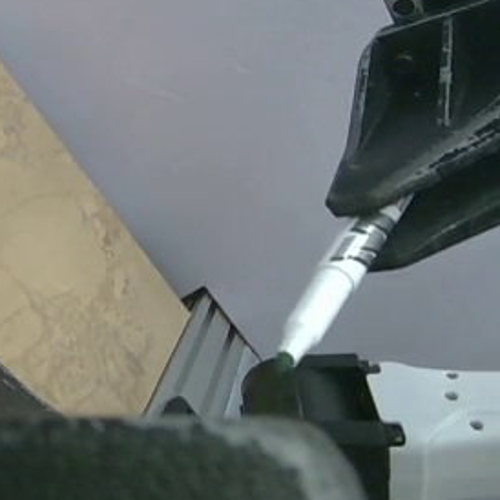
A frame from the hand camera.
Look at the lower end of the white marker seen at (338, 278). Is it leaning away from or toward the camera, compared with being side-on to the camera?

Toward.

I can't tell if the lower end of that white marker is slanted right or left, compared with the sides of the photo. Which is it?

Left.

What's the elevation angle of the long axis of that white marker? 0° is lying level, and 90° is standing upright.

28°.

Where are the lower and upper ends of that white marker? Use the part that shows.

(280, 363) and (398, 190)

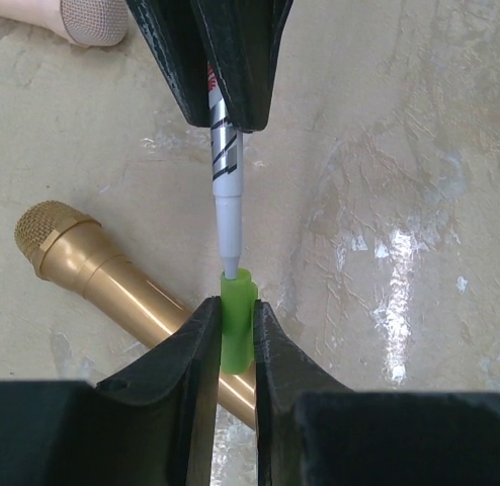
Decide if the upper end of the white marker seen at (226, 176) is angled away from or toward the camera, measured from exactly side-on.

Toward.

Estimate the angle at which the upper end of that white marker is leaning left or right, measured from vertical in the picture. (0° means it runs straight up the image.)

Left by 5°.

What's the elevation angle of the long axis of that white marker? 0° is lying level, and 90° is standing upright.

32°.

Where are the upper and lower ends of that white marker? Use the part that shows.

(217, 65) and (234, 278)

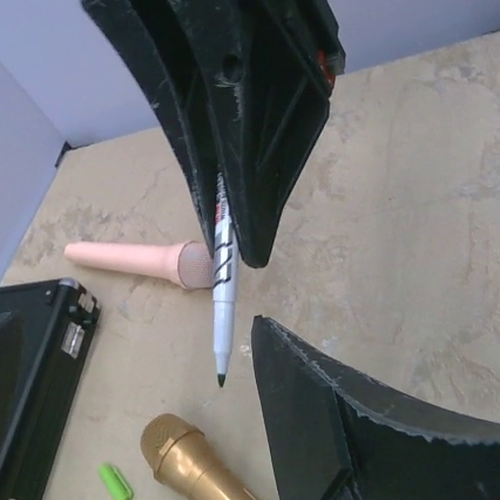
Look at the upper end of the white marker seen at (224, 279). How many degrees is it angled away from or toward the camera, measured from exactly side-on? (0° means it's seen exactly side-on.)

Away by 1°.

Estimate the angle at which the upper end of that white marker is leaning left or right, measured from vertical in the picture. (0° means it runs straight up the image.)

0°.

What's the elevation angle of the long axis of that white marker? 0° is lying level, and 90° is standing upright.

31°.

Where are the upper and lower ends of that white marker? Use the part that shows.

(224, 174) and (223, 386)

